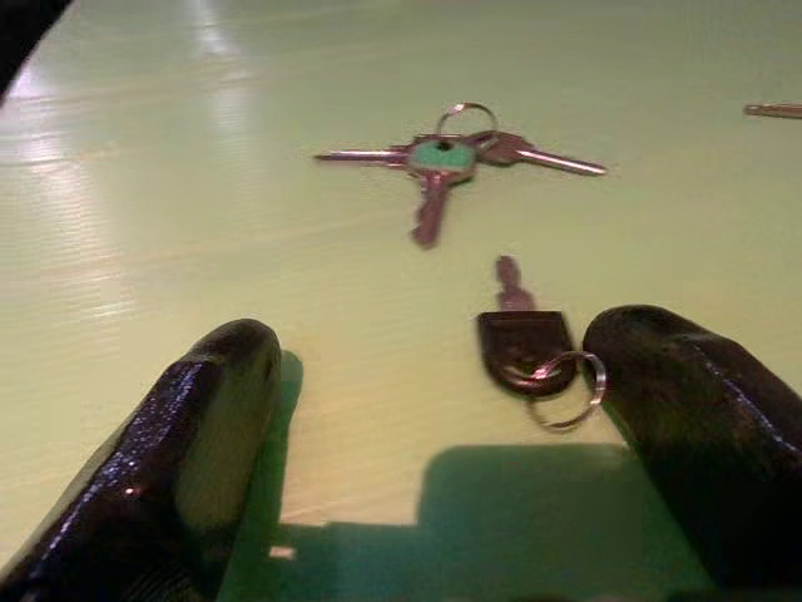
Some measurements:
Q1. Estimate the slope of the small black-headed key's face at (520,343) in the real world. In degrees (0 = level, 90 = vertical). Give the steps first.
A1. Normal (right, down, forward): x=-0.05, y=-0.69, z=-0.72
Up: x=-0.05, y=-0.69, z=-0.72
Result: 0 deg

